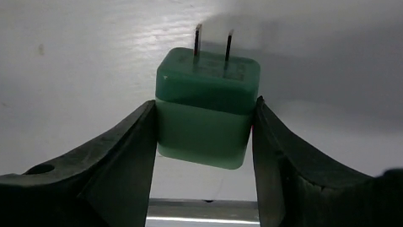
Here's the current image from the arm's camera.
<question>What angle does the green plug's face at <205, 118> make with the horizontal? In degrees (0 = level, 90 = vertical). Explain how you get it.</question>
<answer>Normal (right, down, forward): [-0.19, 0.56, -0.80]
Up: [-0.29, 0.51, -0.81]
Result: 7 deg</answer>
